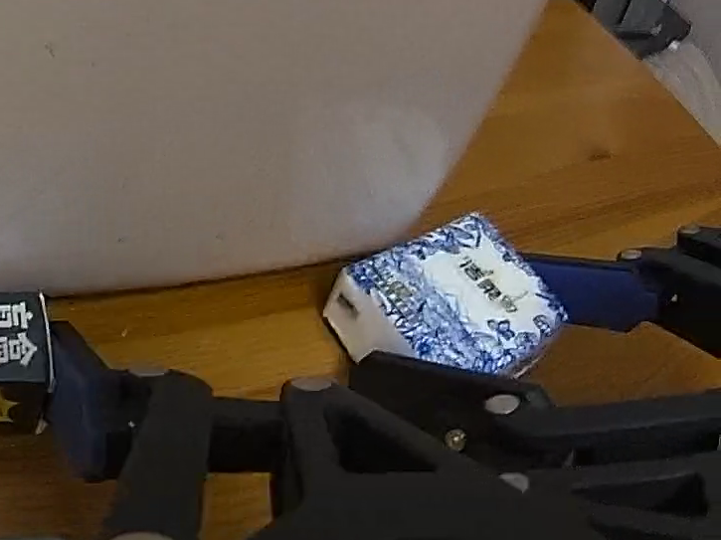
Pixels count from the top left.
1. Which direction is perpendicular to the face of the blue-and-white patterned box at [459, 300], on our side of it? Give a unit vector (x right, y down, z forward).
(0.39, -0.65, -0.65)
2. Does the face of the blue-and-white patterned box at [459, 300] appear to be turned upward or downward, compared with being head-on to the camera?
Upward
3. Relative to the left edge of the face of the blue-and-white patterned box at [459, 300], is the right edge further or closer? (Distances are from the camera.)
Further
